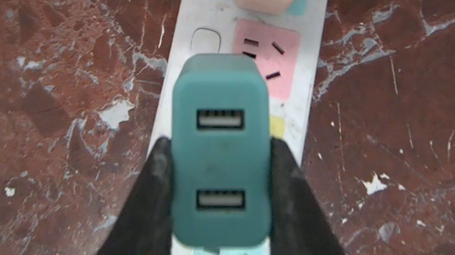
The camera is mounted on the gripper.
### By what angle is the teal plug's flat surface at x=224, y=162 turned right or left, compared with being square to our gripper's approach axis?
Left by 1 degree

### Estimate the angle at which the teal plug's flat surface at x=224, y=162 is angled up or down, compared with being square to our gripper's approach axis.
Up by 35 degrees

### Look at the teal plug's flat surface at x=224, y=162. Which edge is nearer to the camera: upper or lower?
Upper

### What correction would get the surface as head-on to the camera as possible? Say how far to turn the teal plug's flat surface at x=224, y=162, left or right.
Turn it left by 1 degree

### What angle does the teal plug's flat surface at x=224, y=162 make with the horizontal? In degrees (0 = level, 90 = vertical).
4 degrees

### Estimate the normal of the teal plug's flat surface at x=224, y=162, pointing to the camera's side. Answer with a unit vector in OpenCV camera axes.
(0.03, 0.27, -0.96)

